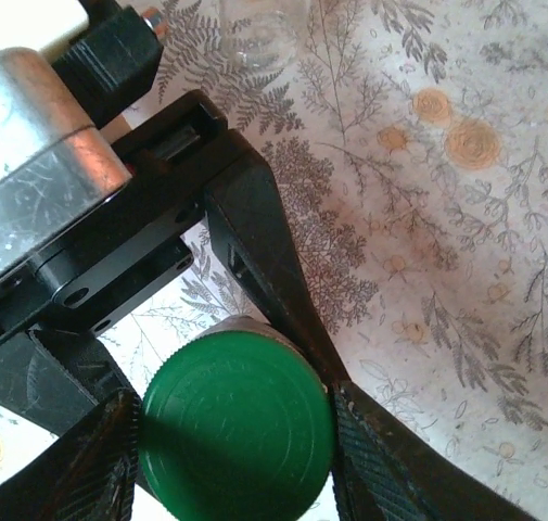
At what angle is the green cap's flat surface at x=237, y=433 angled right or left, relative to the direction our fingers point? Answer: 3° left
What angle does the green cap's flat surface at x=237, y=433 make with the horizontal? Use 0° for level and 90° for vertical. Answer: 4°
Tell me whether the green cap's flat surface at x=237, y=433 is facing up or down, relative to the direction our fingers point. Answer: up
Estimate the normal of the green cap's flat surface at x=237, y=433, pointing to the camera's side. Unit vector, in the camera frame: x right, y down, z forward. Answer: [0.06, -0.13, -0.99]
